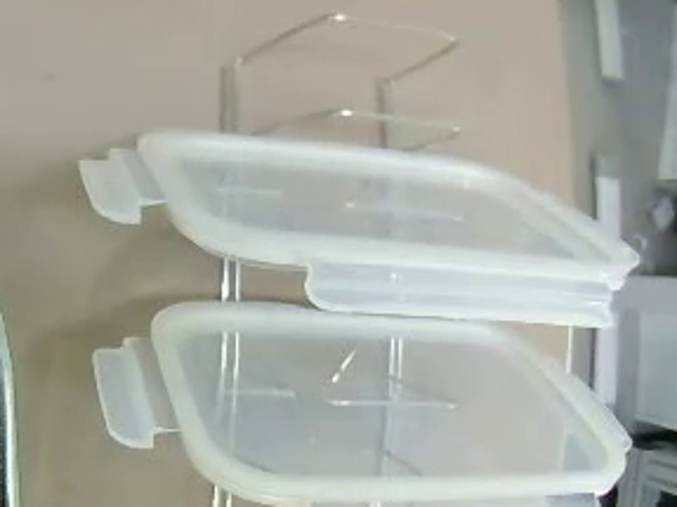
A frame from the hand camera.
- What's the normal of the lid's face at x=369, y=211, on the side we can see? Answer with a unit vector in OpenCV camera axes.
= [0.19, -0.93, -0.30]
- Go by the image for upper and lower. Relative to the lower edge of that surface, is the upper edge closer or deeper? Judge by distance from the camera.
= Deeper
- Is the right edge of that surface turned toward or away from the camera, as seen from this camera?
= Away from the camera
